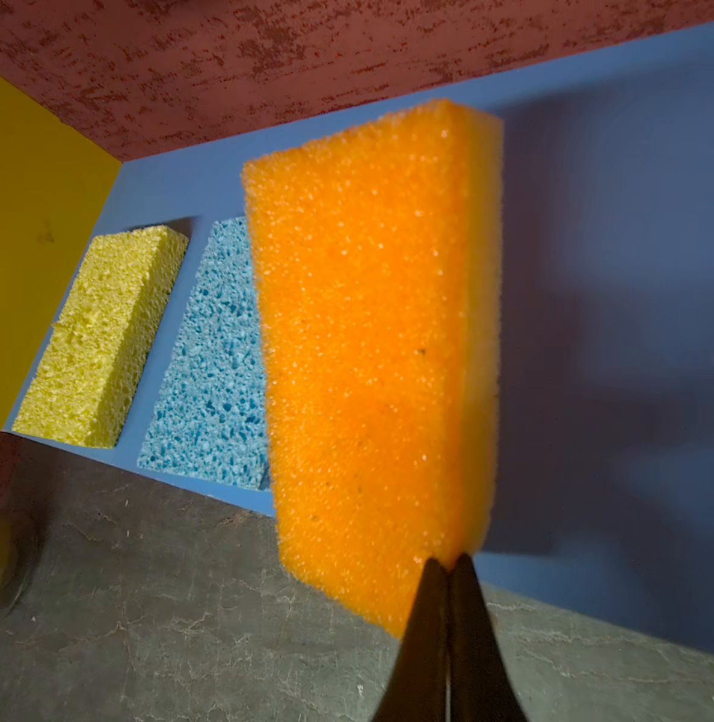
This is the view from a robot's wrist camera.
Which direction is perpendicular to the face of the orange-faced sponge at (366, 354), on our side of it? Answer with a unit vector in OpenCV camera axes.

(-0.73, 0.09, -0.68)

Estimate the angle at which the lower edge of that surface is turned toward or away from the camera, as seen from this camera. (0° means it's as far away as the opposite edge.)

6 degrees away

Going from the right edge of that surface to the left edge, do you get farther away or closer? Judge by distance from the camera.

farther away

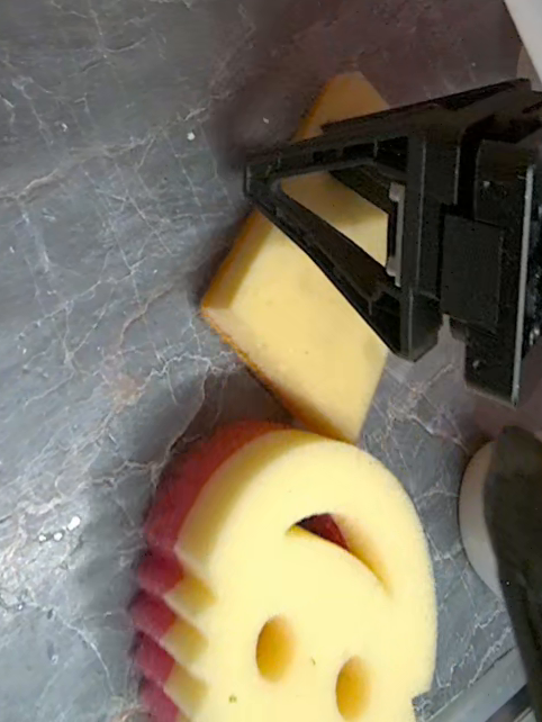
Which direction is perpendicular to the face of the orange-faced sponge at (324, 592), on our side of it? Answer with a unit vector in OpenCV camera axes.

(0.61, 0.17, -0.77)

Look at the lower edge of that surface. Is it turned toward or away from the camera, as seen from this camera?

away

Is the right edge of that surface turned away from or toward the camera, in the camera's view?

away

